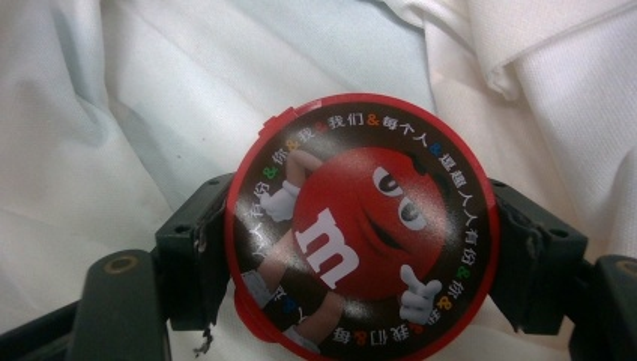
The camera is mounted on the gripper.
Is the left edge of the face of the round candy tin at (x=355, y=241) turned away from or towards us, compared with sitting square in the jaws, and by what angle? Away from us by 1 degree.
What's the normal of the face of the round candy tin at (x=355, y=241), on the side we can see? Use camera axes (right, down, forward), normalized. x=-0.01, y=-0.07, z=-1.00
